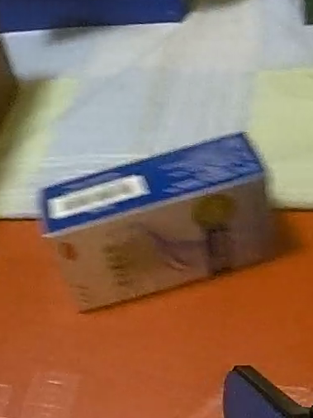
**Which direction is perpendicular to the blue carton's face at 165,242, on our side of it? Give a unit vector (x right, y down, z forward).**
(0.20, 0.62, -0.76)

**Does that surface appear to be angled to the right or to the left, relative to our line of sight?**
to the right

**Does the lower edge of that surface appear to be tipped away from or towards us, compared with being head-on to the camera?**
away from us

